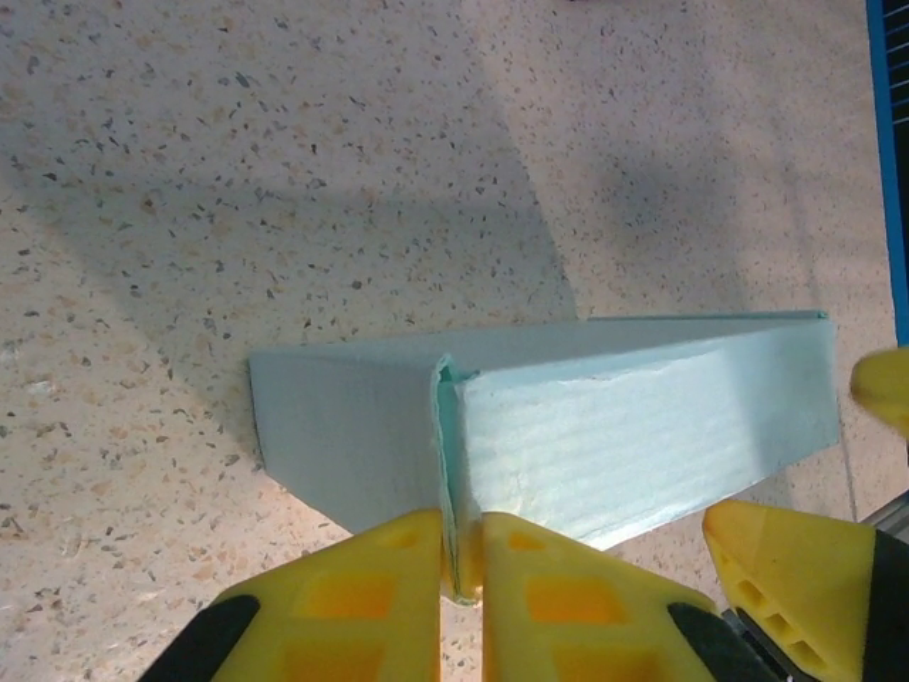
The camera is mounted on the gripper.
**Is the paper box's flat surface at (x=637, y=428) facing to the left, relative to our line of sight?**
no

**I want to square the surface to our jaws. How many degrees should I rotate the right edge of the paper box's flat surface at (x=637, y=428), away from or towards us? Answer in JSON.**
{"turn": "towards", "degrees": 35}

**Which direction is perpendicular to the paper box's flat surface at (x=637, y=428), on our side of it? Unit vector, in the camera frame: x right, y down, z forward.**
x=0.56, y=0.03, z=-0.83

